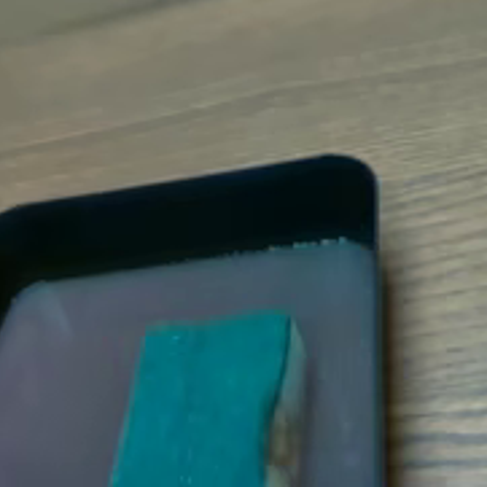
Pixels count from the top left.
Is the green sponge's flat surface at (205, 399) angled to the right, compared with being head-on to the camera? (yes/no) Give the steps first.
Normal (right, down, forward): [-0.23, -0.73, -0.64]
Result: no

